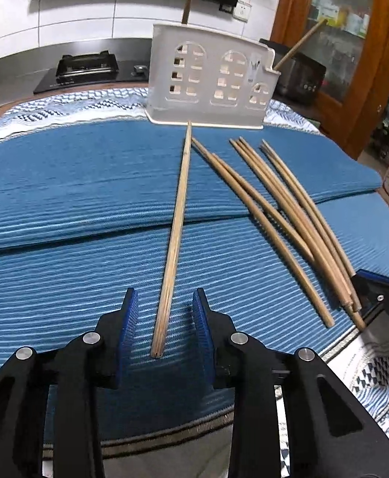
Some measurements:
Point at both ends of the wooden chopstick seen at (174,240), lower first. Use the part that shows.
(156,358) and (191,121)

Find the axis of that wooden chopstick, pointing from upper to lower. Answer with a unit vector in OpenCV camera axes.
(-0.07, 0.81, -0.58)

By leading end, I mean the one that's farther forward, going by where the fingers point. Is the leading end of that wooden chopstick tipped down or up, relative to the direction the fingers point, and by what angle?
up by 39°

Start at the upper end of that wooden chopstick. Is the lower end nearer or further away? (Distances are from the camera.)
nearer

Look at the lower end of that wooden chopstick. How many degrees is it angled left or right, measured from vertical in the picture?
left by 8°

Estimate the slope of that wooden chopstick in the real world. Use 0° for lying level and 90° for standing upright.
1°

